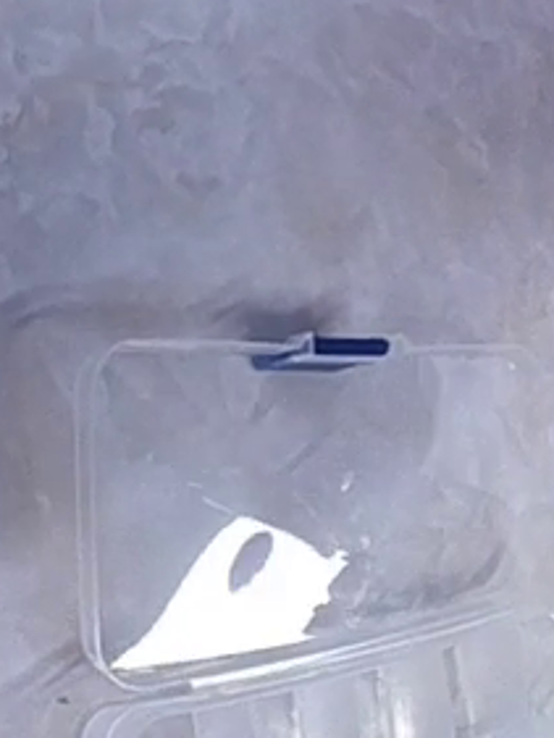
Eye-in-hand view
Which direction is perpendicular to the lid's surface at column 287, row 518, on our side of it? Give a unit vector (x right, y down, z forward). x=0.58, y=-0.21, z=-0.79
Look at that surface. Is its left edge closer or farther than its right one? Closer
